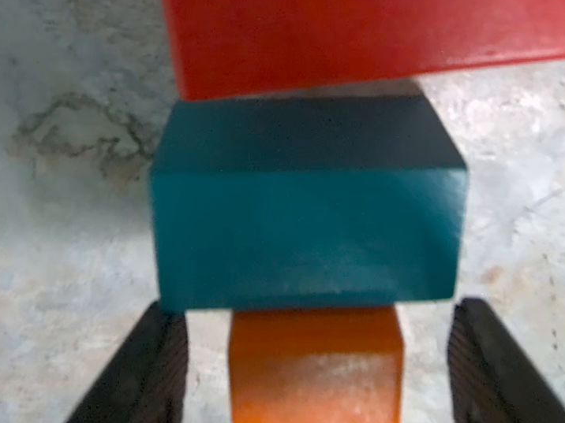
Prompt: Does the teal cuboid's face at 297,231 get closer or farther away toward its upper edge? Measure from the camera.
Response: Closer.

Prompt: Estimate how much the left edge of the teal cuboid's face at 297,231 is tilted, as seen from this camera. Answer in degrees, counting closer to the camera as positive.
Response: 1

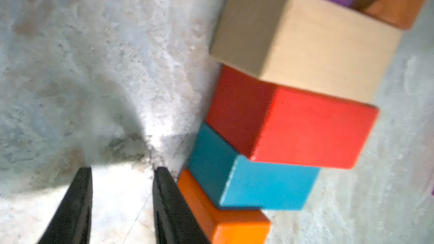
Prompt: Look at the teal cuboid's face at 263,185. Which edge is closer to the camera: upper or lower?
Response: Upper.

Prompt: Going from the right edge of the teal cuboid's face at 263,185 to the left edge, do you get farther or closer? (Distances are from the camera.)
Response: Closer.

